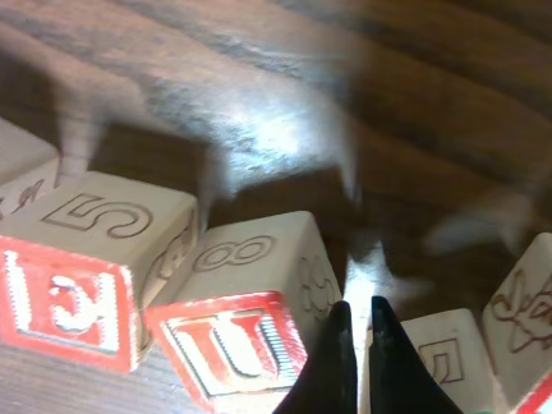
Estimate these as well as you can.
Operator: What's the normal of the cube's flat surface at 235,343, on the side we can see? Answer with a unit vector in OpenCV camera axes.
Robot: [-0.23, 0.42, -0.88]
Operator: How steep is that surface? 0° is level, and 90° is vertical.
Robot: 4 degrees.
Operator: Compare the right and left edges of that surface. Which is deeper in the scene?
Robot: Left.
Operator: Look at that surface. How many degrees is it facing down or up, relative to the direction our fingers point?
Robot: Up by 3 degrees.
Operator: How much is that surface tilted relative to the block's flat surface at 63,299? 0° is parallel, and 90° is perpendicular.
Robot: 2 degrees.
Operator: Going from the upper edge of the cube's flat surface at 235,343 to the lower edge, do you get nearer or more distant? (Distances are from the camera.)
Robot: More distant.
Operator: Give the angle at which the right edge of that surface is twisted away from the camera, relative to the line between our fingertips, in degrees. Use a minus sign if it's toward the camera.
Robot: -4
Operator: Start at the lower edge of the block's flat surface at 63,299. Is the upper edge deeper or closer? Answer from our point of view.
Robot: Closer.
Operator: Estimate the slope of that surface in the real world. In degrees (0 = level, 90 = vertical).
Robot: 2 degrees.
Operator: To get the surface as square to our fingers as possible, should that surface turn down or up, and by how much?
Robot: Turn it down by 1 degree.
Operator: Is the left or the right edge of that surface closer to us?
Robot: Right.
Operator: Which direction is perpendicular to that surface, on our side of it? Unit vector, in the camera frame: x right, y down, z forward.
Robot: [-0.25, 0.45, -0.86]
